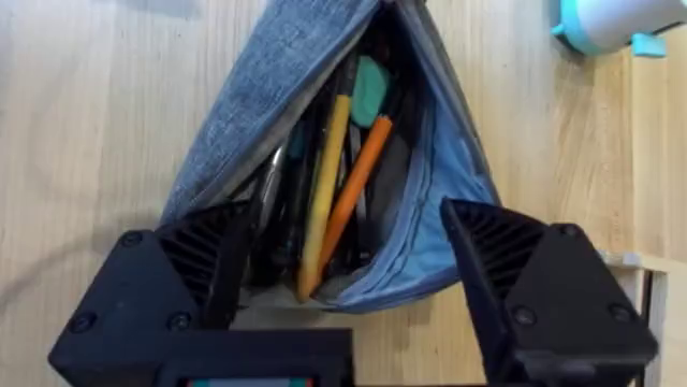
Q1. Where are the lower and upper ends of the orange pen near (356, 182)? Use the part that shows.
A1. (314, 273) and (398, 90)

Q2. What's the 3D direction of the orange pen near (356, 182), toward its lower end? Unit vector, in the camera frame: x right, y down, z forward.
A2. [-0.42, 0.91, -0.02]

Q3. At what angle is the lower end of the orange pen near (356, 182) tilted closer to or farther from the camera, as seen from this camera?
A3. 4 degrees closer to the camera

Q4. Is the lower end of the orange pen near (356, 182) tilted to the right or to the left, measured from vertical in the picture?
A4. to the left

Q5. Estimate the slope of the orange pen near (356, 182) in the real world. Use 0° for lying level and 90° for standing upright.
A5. 10 degrees

